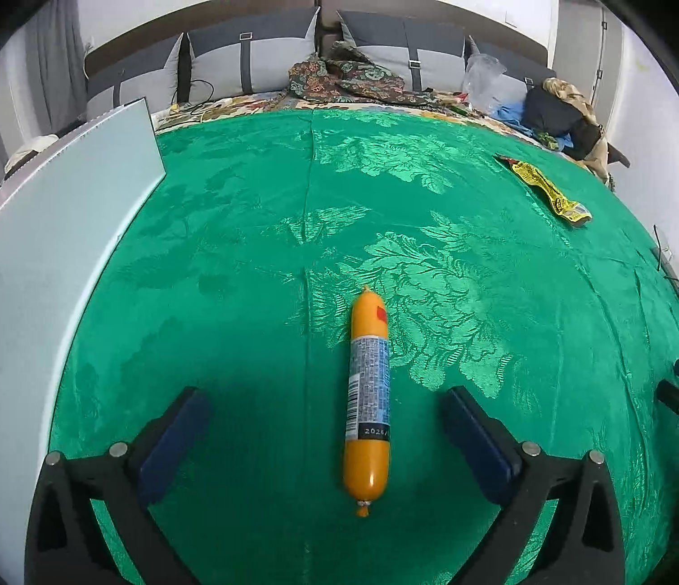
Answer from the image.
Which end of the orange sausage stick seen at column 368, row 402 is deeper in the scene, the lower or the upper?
Upper.

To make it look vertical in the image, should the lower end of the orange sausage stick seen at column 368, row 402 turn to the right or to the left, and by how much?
Turn it 1° right.

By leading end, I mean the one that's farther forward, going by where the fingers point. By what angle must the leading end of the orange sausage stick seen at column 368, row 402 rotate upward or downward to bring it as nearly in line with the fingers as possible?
Turn it 42° down.

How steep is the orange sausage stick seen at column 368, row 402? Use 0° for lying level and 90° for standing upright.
3°.

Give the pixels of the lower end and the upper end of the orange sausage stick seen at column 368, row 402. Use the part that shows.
column 363, row 516 and column 367, row 286

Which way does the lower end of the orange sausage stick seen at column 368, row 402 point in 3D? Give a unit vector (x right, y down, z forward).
[-0.03, 0.80, -0.59]

